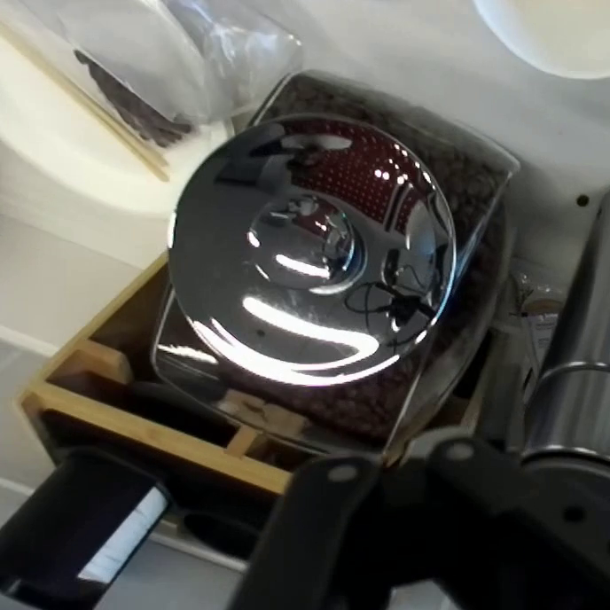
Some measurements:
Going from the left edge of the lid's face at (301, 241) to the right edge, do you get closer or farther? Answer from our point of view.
closer
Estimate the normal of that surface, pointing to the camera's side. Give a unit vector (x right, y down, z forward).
x=-0.14, y=-0.02, z=-0.99
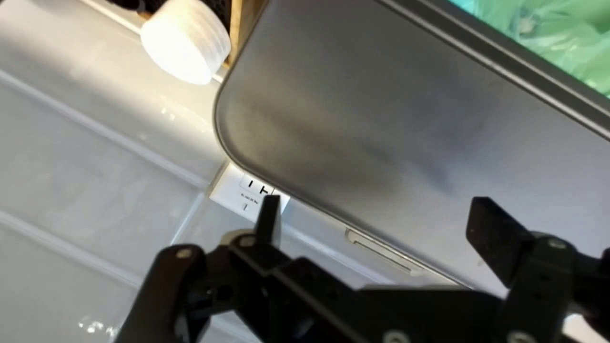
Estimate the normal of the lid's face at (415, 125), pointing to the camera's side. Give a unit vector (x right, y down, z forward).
x=0.01, y=0.10, z=-0.99
